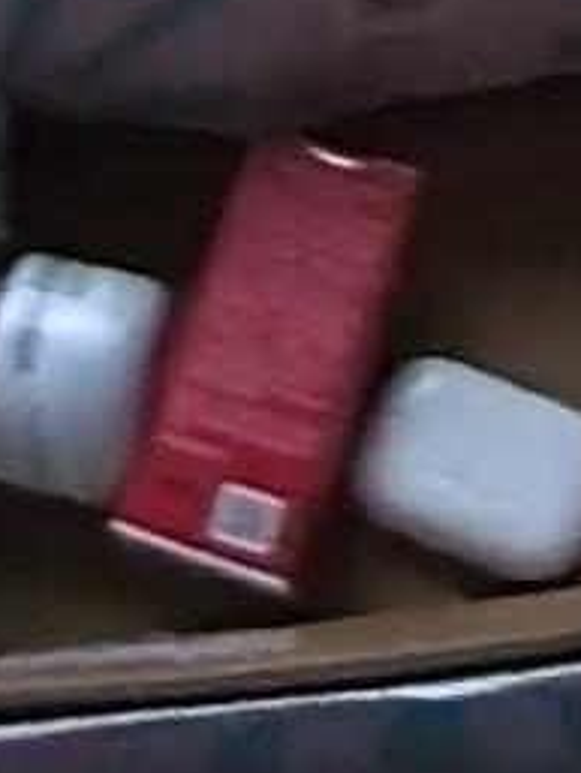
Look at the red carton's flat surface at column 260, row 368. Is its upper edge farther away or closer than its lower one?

farther away

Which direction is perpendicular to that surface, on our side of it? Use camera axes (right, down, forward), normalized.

x=-0.11, y=-0.24, z=-0.97

